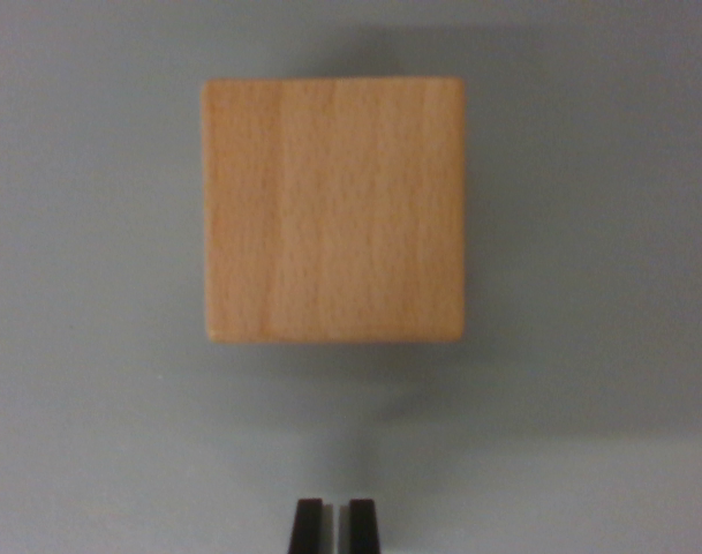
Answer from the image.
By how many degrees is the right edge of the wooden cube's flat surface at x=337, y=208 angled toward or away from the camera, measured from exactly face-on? 0 degrees
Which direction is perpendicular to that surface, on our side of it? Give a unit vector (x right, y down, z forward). (0.02, 0.03, -1.00)
